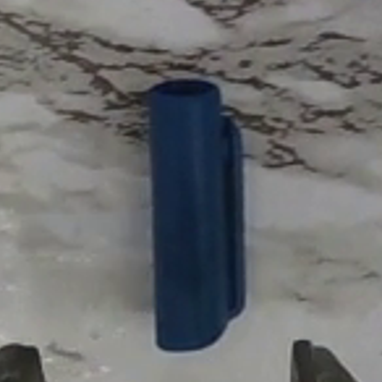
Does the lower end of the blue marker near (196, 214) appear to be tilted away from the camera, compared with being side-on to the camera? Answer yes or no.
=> yes
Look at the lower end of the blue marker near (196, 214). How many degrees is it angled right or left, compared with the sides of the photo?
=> 3 deg right
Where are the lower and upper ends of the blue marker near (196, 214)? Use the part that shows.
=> (204, 349) and (188, 80)
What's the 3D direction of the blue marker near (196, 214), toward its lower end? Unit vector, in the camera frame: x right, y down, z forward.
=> x=0.06, y=0.94, z=0.34
